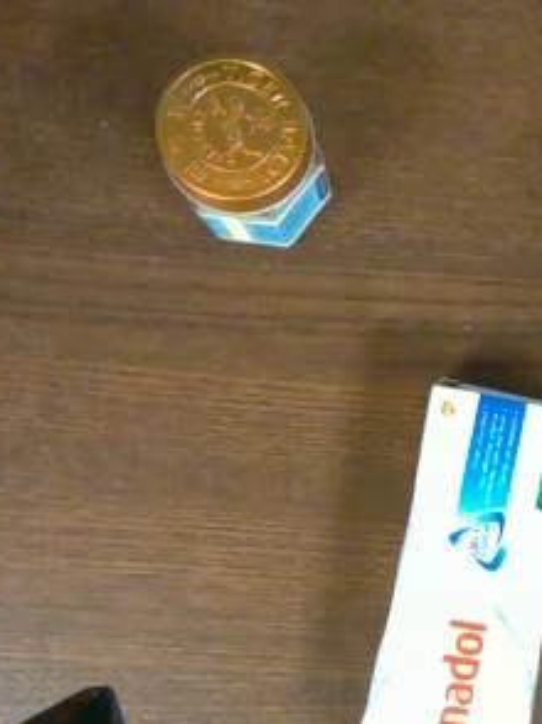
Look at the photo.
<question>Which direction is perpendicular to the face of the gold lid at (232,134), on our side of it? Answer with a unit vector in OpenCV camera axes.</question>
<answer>(-0.14, -0.05, -0.99)</answer>
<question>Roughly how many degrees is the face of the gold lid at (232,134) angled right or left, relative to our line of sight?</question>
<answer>10° left</answer>
